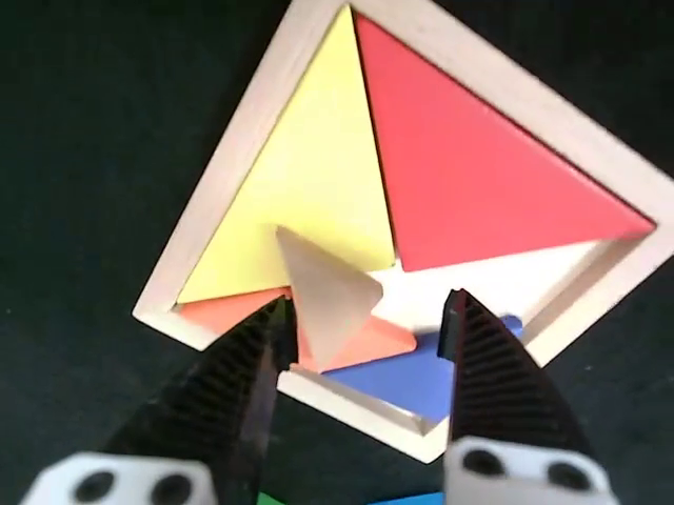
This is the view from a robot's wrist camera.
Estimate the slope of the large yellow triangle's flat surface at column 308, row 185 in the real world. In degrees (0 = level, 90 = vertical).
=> 2°.
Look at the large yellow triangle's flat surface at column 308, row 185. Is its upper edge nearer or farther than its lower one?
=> Nearer.
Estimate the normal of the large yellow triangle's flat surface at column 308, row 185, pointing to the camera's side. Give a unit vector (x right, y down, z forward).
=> (0.03, 0.51, -0.86)
